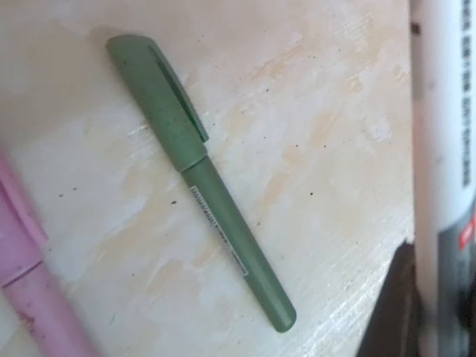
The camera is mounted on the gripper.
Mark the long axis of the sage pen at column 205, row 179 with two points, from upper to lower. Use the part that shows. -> column 123, row 32 and column 288, row 328
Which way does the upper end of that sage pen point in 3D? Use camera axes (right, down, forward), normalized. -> x=-0.51, y=-0.84, z=-0.19
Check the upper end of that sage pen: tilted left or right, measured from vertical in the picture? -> left
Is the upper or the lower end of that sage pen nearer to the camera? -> upper
